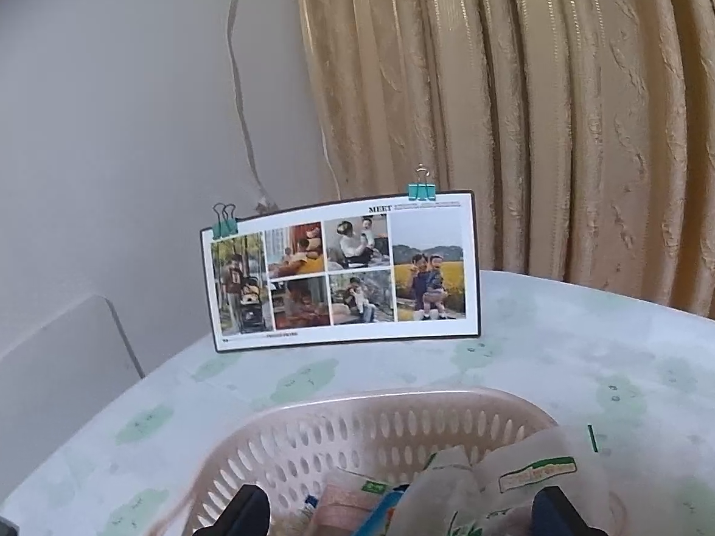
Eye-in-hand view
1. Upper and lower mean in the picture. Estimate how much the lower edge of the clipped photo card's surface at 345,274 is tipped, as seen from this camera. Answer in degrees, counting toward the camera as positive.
-3
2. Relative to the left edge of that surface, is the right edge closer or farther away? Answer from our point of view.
closer
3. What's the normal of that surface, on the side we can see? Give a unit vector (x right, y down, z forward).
x=-0.21, y=0.03, z=-0.98
